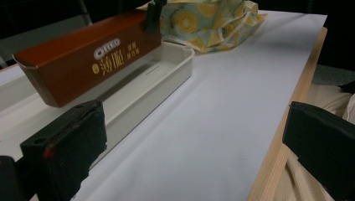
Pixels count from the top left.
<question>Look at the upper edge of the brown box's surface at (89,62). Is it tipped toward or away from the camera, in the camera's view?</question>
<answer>toward</answer>
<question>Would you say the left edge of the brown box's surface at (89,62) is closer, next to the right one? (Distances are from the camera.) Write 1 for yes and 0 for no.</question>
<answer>1</answer>
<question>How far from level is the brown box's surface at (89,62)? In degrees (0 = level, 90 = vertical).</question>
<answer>89°</answer>
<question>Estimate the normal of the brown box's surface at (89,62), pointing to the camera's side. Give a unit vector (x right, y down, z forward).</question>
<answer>x=0.83, y=0.32, z=-0.45</answer>
